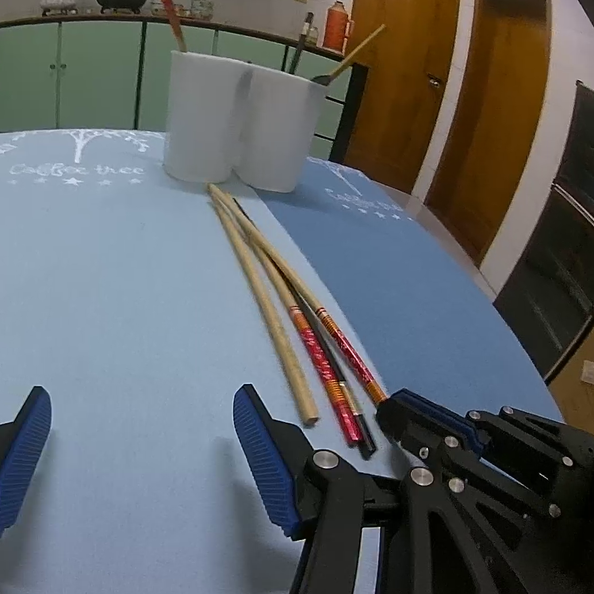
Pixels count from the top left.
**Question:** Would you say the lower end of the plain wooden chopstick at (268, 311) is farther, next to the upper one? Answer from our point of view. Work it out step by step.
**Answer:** Ends: lower (311, 424); upper (216, 200)
Axis, upper to lower (right, down, forward): (0.36, 0.67, -0.65)
Result: Nope.

